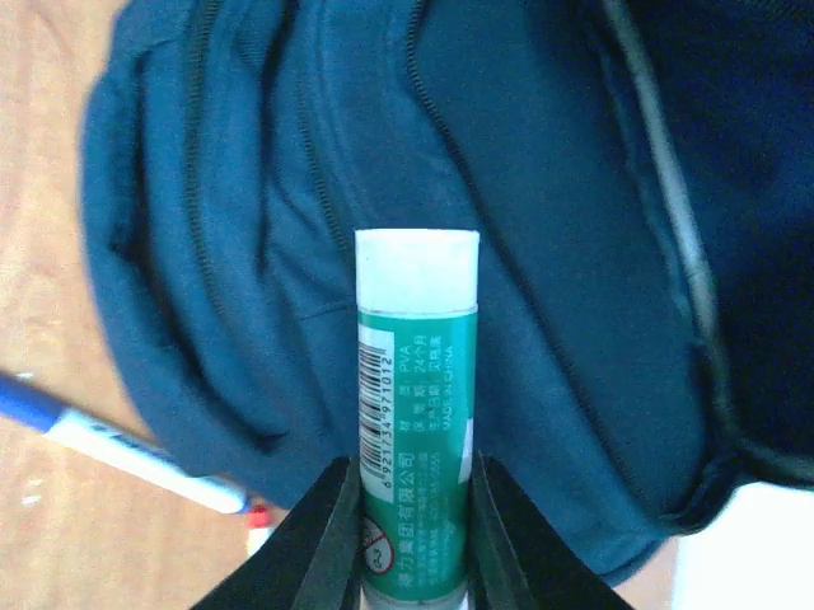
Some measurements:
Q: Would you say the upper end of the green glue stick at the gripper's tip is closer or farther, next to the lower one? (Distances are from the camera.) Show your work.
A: Ends: upper 416,230; lower 418,609
Axis, lower to upper (right, down, forward): x=-0.01, y=-0.99, z=-0.15
Result: closer
